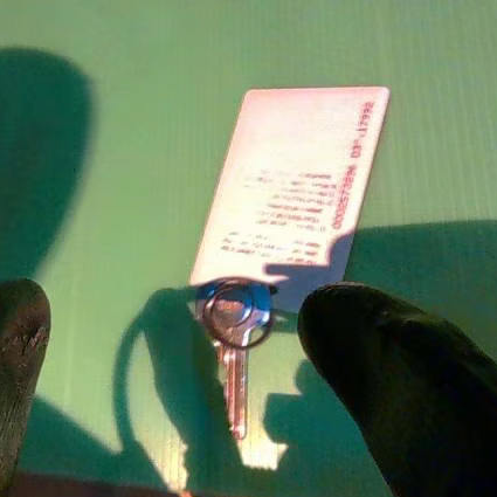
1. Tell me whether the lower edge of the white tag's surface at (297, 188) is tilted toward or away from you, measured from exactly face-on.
toward me
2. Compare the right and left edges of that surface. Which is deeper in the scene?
the left edge
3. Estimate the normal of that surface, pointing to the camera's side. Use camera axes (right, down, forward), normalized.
(-0.25, -0.28, -0.92)
